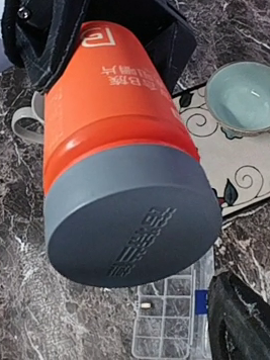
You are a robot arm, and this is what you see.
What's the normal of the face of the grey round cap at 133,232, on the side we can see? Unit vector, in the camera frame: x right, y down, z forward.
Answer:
x=0.20, y=0.68, z=-0.71
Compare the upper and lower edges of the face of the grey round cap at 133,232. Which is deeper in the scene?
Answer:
The lower edge.
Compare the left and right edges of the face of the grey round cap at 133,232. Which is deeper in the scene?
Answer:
The right edge.
